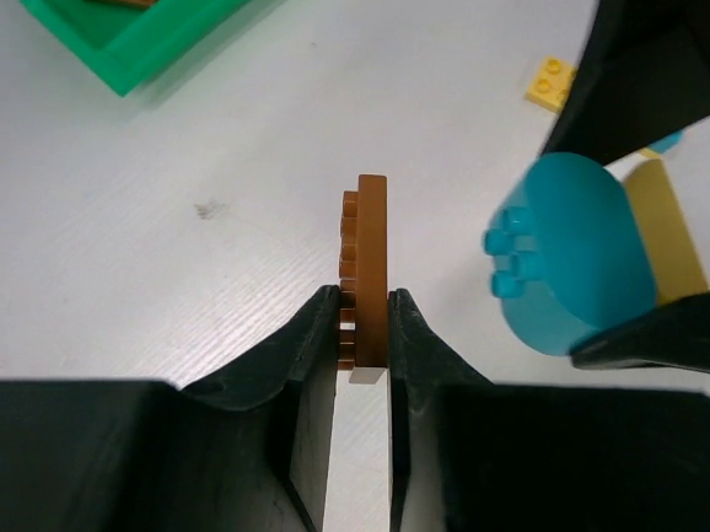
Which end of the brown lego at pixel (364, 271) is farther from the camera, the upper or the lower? the upper end
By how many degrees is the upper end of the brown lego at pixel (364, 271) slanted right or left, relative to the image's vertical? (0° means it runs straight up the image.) 1 deg left
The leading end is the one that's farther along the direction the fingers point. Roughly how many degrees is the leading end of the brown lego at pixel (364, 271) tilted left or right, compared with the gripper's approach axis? 2 deg left
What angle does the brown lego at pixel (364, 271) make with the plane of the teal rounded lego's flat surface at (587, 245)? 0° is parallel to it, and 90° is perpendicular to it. 1 deg
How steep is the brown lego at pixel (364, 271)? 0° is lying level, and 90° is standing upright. 14 deg
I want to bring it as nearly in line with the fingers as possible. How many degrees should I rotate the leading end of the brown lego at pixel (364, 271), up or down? turn it 14 deg down
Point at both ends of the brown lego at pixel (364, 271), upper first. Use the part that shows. (363, 175) and (365, 369)
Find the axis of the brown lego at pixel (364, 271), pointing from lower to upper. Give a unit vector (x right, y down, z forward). x=0.00, y=-0.92, z=0.40
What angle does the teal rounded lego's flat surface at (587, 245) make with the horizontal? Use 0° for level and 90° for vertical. 18 deg
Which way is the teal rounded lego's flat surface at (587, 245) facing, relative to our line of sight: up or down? up
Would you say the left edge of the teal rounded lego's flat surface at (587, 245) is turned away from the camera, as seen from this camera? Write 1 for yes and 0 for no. 0
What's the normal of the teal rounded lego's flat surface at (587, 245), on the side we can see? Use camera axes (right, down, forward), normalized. x=0.10, y=-0.38, z=-0.92
